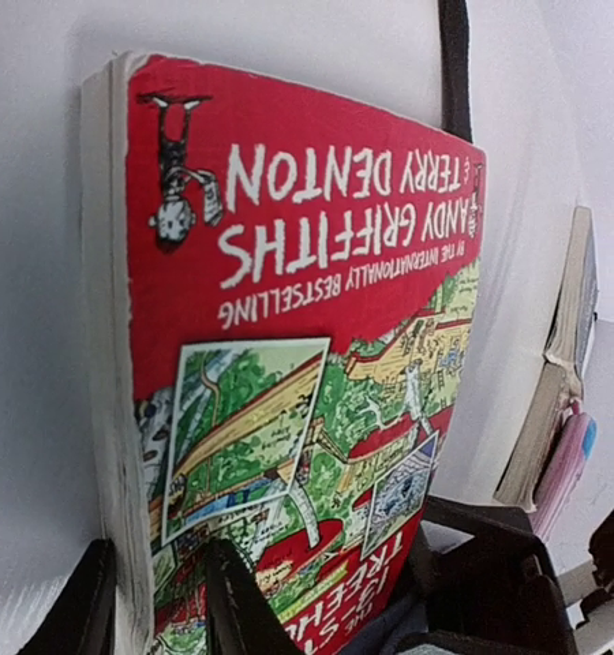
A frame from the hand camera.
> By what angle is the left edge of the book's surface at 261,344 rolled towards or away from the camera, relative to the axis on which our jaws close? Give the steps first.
Normal (right, down, forward): (0.74, 0.24, -0.63)
Line between the fingertips: (0.96, -0.01, 0.29)
Result: Towards by 32°
